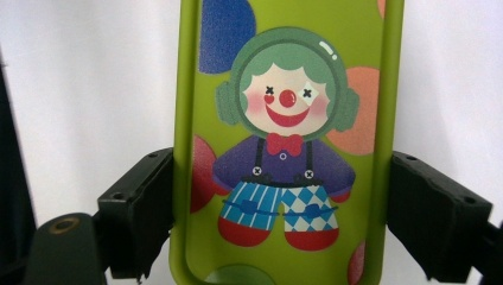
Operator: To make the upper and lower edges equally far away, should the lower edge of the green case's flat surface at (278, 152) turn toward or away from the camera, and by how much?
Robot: Turn it toward the camera by 5 degrees.
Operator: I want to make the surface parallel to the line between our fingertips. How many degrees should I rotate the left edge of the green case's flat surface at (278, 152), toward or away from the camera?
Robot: Turn it toward the camera by 2 degrees.
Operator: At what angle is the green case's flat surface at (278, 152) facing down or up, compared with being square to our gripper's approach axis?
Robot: Up by 16 degrees.
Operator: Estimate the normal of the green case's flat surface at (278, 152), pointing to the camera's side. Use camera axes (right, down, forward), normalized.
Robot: x=-0.03, y=0.04, z=-1.00
